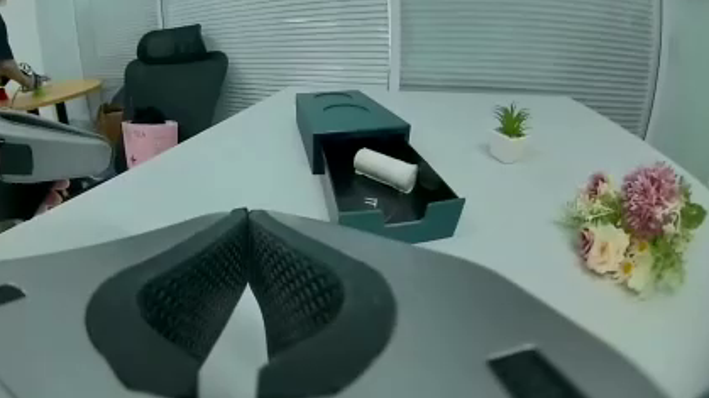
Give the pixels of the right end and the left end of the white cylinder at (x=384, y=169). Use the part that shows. (x=415, y=181) and (x=354, y=157)
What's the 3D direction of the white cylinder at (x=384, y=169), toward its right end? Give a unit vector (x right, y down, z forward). x=0.82, y=0.42, z=-0.39
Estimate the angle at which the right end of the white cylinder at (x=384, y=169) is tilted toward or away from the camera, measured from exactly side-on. toward by 20°
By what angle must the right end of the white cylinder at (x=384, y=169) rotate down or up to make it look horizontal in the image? turn it up by 22°
